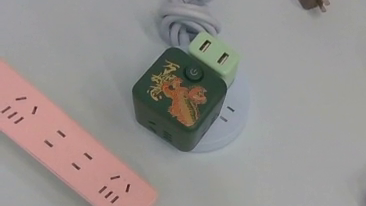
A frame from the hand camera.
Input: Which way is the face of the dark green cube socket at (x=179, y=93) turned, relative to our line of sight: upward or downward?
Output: Up.
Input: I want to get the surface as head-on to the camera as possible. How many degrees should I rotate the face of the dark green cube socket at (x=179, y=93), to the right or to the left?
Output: Turn it left by 4°.
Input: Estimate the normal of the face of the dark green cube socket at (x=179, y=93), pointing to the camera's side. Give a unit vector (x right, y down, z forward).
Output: x=0.06, y=-0.41, z=-0.91
